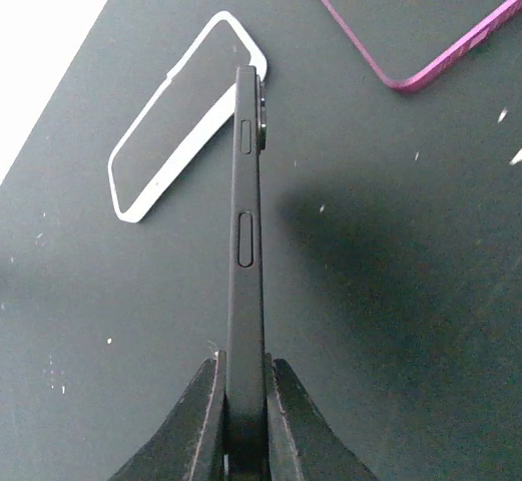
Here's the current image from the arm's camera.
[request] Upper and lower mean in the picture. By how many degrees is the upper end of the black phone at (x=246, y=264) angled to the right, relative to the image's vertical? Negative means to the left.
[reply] 1
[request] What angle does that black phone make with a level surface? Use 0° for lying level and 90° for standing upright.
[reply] 15°
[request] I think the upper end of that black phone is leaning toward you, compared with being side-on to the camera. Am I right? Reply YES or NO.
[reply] NO
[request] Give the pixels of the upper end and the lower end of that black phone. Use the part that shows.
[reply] (x=248, y=66) and (x=243, y=472)
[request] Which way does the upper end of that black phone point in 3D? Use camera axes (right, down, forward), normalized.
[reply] (-0.01, -0.80, 0.61)
